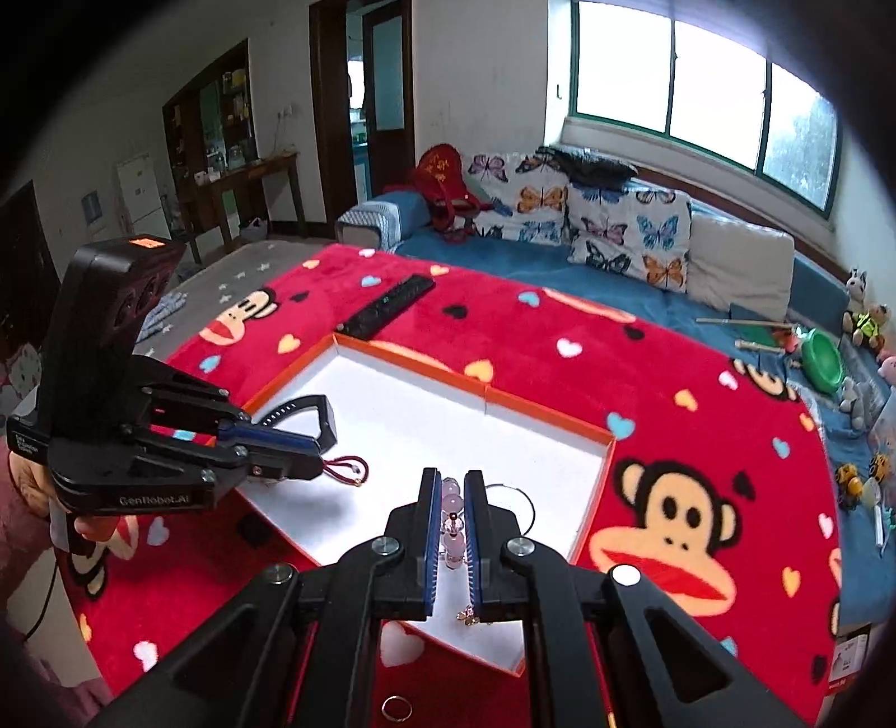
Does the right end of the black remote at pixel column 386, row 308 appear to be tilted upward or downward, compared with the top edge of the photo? Upward
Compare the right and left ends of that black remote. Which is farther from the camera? The right end
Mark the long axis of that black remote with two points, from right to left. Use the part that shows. column 431, row 277 and column 343, row 340
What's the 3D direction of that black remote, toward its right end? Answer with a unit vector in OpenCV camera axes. x=0.51, y=-0.55, z=0.66
